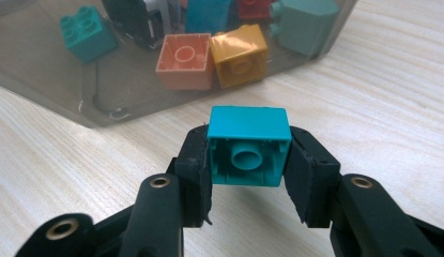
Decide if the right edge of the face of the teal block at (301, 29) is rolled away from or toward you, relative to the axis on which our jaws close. away
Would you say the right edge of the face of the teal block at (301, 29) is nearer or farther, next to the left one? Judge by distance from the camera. farther
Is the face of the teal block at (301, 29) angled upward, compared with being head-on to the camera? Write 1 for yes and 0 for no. 0
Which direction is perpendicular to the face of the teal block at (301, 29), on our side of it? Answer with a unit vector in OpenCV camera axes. [0.31, 0.86, -0.40]
